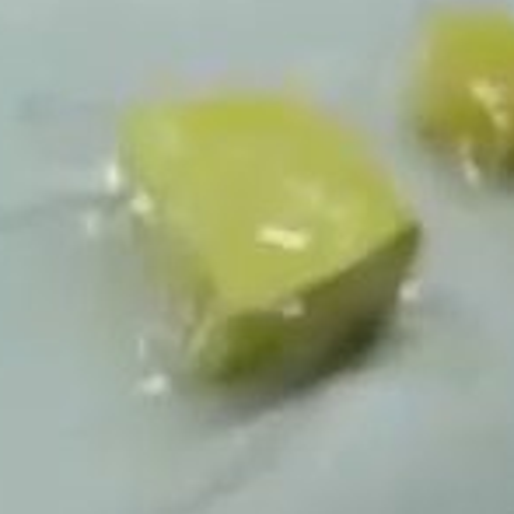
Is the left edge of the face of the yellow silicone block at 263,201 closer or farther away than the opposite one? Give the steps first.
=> Normal (right, down, forward): x=0.18, y=-0.63, z=-0.75
Result: closer
